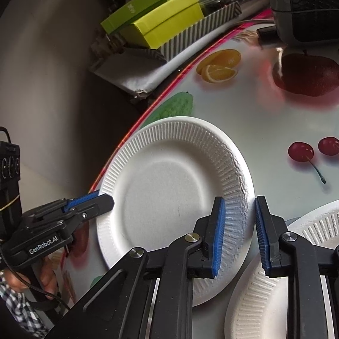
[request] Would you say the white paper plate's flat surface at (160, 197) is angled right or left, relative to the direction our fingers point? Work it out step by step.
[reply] Normal (right, down, forward): x=-0.60, y=-0.32, z=-0.74
Fingers: x=0.34, y=-0.33, z=0.88
Result: Left
